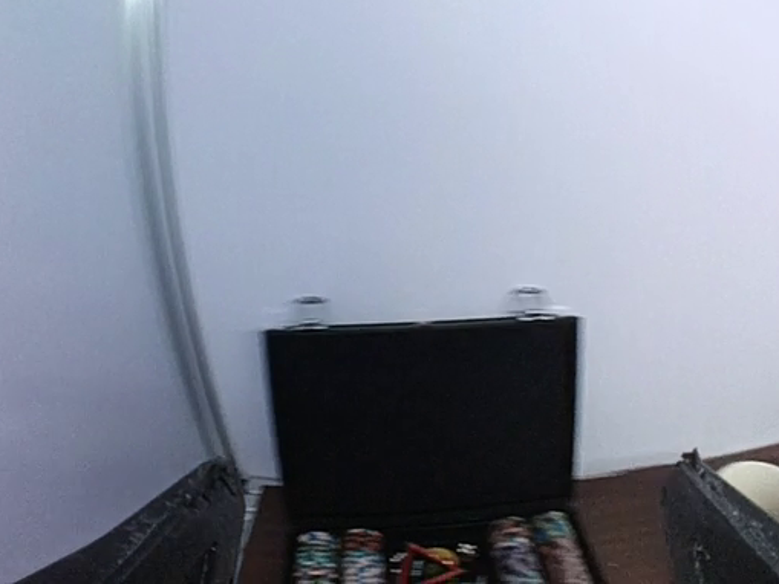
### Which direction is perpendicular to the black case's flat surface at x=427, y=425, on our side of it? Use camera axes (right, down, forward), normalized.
x=0.02, y=0.17, z=-0.98

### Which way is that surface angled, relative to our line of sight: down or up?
Down.

